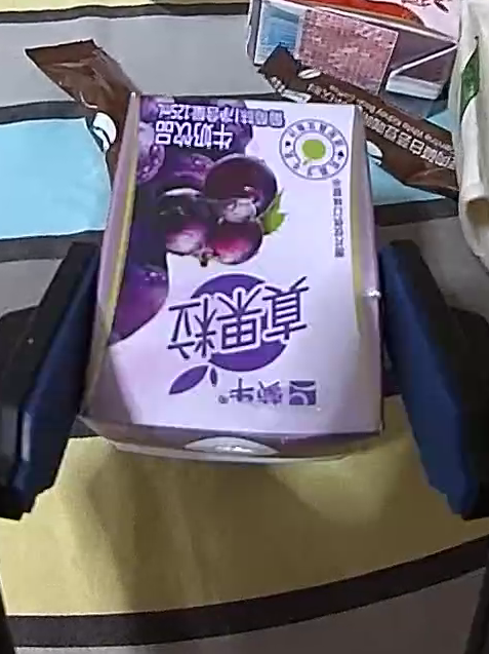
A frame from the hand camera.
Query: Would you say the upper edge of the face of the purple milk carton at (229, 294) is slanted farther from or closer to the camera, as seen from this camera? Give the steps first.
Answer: Normal (right, down, forward): [0.08, -0.31, -0.95]
Result: Farther.
